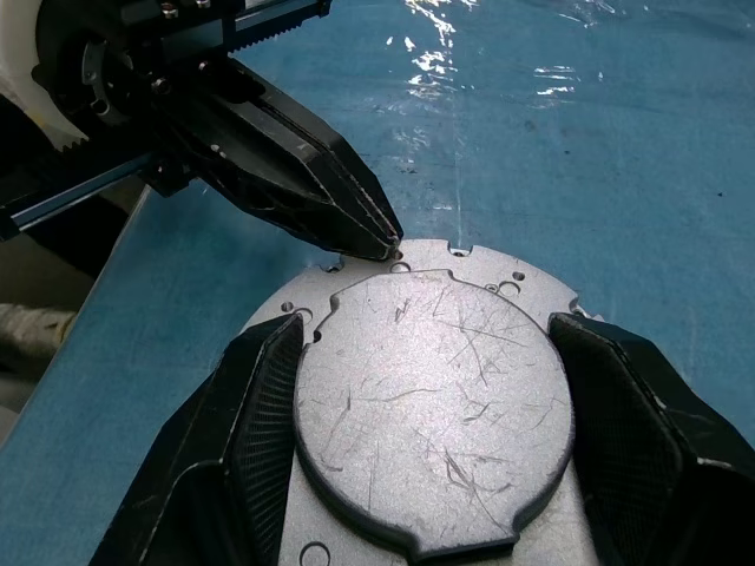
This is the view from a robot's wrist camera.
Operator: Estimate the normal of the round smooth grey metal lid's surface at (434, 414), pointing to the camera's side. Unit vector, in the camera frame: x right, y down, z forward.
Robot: (-0.01, -0.70, -0.71)
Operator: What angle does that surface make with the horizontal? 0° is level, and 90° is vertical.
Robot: 8°
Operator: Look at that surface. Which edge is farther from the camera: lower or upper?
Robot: upper
